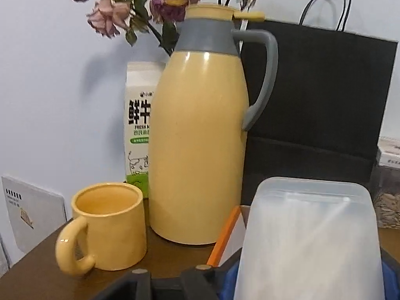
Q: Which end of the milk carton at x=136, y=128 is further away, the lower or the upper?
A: The lower end
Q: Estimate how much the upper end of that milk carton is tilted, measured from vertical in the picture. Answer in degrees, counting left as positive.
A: -3
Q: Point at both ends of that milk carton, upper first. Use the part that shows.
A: x=143, y=61 and x=136, y=196
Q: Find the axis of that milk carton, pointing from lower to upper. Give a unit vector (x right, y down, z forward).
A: x=0.07, y=-0.97, z=-0.23
